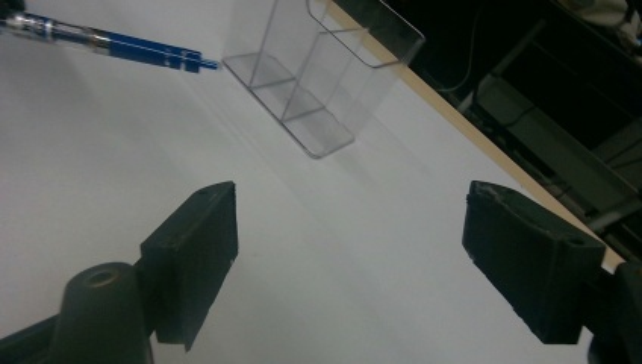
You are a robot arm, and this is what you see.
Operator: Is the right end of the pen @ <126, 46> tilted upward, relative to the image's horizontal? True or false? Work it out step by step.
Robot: Ends: right <218, 68>; left <0, 16>
Result: False.
